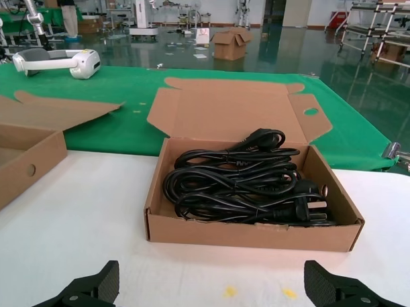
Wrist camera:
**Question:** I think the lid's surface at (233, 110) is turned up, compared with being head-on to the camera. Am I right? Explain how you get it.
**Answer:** Normal (right, down, forward): (0.03, -0.74, -0.67)
Result: Yes

